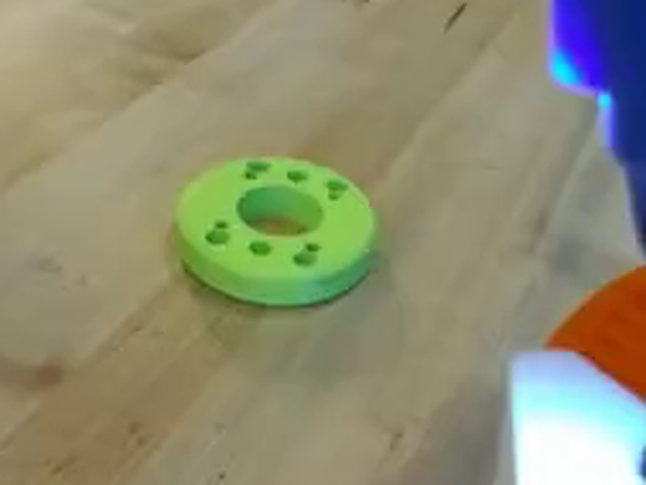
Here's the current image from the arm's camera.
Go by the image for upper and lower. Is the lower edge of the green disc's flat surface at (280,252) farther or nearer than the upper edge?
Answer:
nearer
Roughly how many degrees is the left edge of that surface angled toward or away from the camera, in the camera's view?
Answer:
toward the camera by 7 degrees
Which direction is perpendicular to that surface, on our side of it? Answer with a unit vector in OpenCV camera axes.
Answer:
[0.10, -0.76, -0.65]
